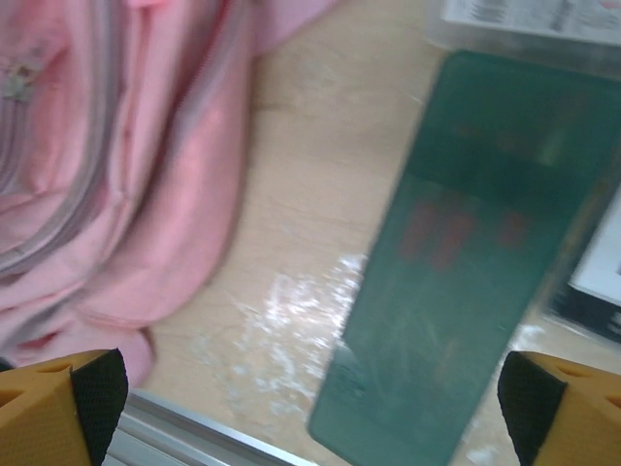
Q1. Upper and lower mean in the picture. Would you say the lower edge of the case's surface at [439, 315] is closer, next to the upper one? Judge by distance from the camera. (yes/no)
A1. No

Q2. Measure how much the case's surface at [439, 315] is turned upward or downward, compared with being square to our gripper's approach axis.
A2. 21 deg up

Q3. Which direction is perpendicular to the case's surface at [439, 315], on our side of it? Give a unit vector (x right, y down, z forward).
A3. x=-0.41, y=0.09, z=-0.91

